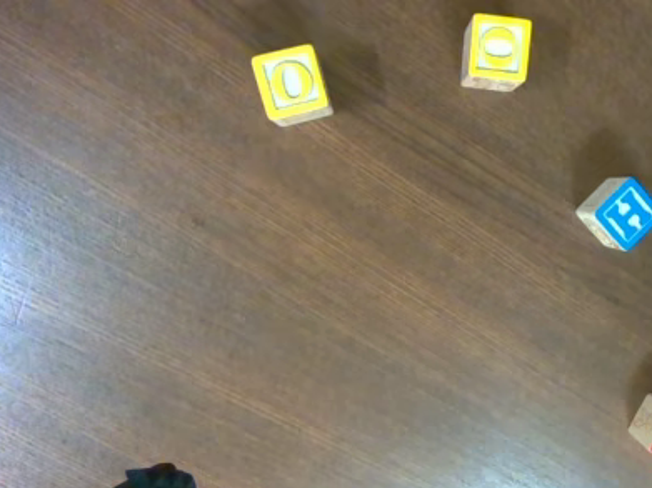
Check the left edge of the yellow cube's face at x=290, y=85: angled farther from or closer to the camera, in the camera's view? Farther.
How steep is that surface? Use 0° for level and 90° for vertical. 0°.
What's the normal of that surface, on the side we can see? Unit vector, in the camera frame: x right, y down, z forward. x=-0.11, y=0.10, z=-0.99
